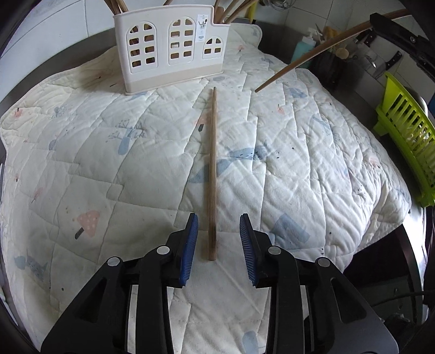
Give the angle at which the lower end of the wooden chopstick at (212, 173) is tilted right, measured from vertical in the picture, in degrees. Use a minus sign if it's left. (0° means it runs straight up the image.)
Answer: -1
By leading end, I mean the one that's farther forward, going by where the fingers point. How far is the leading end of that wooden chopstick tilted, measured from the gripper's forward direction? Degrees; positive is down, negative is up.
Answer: -44
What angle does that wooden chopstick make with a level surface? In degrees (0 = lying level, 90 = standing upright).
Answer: 1 degree
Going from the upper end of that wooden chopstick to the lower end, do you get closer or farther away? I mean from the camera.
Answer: closer
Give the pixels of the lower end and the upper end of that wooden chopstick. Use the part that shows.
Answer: (212, 260) and (214, 86)
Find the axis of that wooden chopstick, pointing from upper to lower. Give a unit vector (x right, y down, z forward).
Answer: x=0.00, y=0.87, z=-0.50
